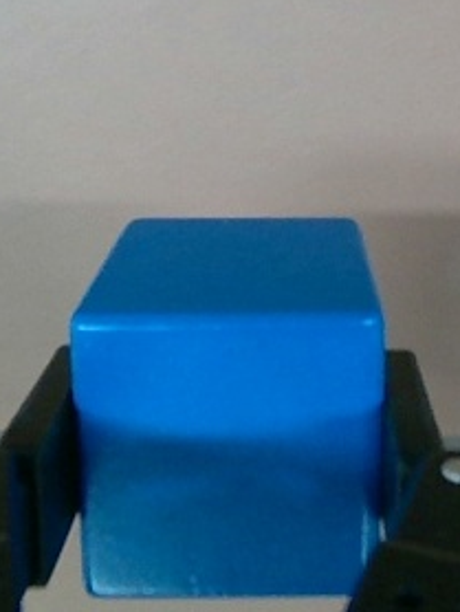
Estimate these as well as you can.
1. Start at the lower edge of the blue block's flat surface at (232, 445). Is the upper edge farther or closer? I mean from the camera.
closer
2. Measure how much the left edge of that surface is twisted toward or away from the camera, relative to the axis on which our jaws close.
1 deg toward
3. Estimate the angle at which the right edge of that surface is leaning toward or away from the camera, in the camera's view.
2 deg toward
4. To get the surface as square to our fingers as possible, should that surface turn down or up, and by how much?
0 deg
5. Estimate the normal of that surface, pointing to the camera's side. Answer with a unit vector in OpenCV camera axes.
(-0.04, 0.36, -0.93)
